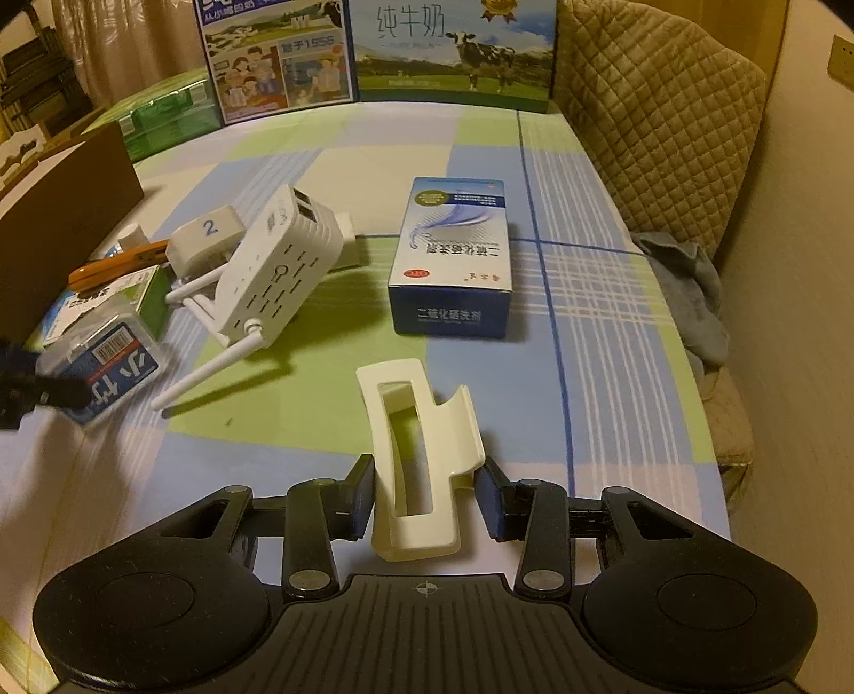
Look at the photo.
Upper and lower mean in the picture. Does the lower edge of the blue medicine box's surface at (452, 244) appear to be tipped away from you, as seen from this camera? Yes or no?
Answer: no
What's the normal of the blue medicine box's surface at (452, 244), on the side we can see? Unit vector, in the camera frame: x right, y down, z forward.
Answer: [-0.04, -0.61, -0.79]
